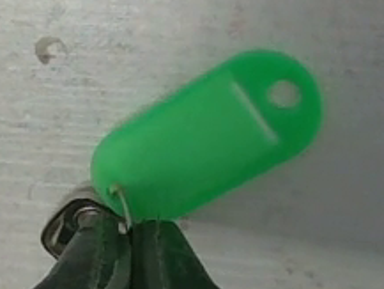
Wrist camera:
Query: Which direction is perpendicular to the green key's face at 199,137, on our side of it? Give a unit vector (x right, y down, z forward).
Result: (-0.17, 0.43, -0.89)
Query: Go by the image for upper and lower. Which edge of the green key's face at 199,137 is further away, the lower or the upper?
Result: lower
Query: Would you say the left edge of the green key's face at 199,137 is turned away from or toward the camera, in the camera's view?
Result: away
